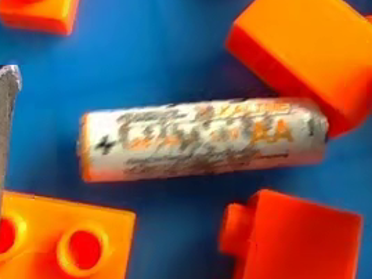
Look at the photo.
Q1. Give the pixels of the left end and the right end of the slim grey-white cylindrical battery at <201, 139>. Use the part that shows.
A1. <77, 149> and <328, 129>

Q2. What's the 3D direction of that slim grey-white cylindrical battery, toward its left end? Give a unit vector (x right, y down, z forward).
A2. (-0.99, 0.08, -0.09)

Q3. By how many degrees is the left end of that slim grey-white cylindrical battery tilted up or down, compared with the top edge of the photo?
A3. 4 deg down

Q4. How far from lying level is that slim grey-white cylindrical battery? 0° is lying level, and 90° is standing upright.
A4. 2 deg

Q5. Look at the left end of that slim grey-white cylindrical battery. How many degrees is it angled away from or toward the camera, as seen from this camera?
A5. 7 deg toward

